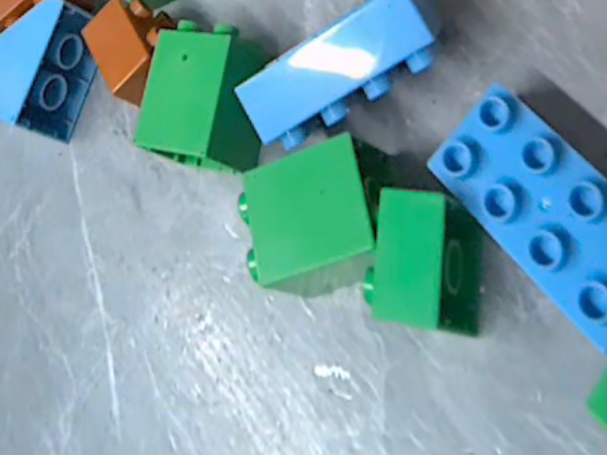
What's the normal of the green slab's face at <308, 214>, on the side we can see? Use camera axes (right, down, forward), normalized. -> x=-0.47, y=-0.14, z=-0.87
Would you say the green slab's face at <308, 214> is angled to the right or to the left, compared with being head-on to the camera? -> left
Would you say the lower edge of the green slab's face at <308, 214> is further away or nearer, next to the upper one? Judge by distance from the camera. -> nearer
